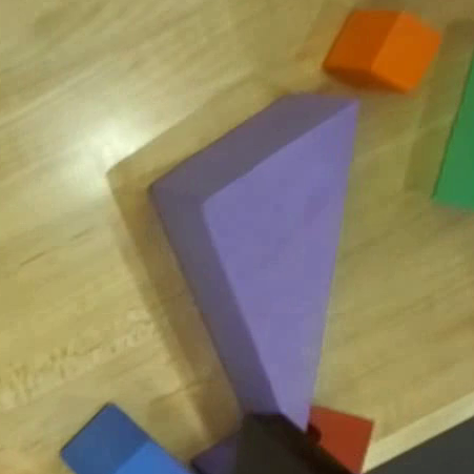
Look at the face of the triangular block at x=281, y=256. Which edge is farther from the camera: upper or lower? the lower edge
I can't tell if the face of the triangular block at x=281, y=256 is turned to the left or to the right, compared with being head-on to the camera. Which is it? to the right
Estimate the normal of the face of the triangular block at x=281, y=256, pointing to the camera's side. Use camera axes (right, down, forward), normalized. [0.58, 0.26, -0.77]
